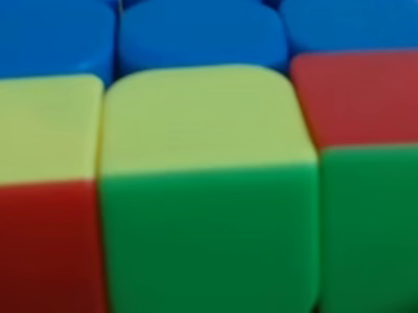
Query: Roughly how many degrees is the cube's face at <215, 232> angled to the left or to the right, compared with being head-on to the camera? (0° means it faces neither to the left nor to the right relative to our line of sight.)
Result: 7 degrees right
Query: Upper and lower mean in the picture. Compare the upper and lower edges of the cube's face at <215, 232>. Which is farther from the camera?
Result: Lower
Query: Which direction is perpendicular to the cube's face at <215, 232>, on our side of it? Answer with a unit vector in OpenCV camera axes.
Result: [0.10, 0.45, -0.89]
